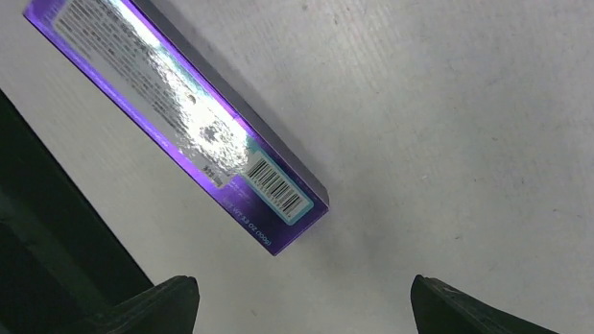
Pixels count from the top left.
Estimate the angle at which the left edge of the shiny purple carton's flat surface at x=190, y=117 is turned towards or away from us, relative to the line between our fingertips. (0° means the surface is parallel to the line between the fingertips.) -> 0°
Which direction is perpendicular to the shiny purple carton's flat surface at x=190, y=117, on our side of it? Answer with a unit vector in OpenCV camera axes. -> x=-0.01, y=0.17, z=-0.98
